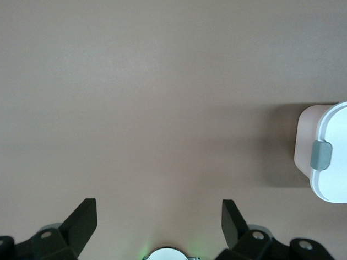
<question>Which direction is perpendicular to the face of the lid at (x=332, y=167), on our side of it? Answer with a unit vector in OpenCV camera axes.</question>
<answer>[-0.01, 0.22, -0.98]</answer>
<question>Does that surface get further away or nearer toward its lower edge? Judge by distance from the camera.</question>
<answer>further away</answer>
